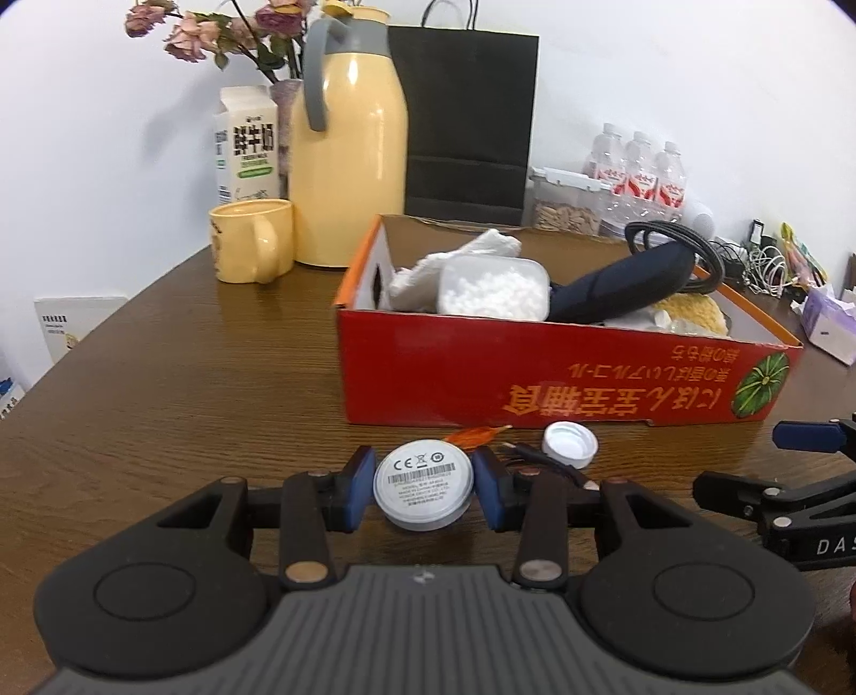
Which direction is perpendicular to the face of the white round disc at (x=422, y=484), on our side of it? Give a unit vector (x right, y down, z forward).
x=-0.17, y=-0.80, z=-0.58
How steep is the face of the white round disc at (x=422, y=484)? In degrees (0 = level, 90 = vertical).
15°.
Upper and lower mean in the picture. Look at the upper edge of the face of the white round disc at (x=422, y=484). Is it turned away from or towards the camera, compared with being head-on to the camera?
Away.
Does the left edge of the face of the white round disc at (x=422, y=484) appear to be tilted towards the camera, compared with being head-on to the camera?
No.
